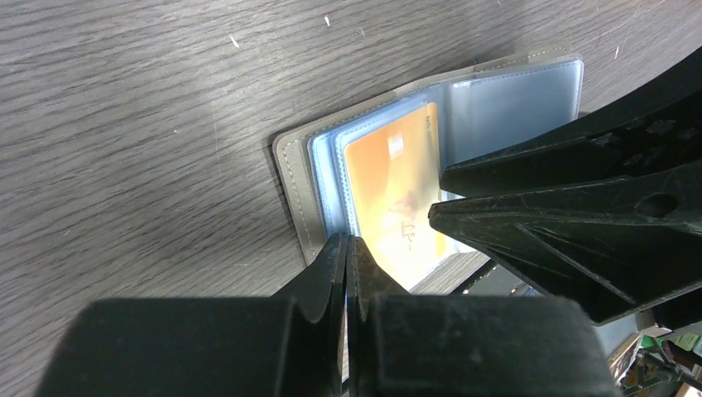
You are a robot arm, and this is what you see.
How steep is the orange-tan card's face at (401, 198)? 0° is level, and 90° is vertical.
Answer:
3 degrees
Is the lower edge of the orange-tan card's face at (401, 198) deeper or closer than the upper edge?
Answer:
deeper
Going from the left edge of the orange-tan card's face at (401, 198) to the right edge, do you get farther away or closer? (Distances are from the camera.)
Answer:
farther away
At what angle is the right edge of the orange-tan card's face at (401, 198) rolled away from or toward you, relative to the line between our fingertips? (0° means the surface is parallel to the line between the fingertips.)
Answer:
37 degrees away from me
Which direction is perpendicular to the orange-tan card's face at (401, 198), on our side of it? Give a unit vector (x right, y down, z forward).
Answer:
[0.61, 0.27, -0.75]
